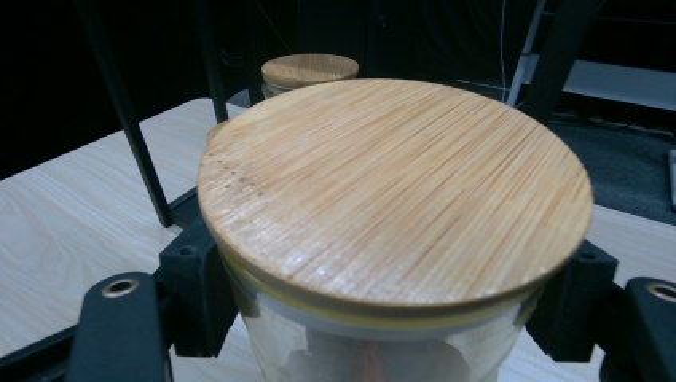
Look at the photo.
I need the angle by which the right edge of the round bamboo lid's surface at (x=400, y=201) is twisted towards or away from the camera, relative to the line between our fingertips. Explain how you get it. Normal (right, down, forward): [0.00, -0.76, -0.65]
Line between the fingertips: [1.00, 0.01, 0.01]
Result: 0 degrees
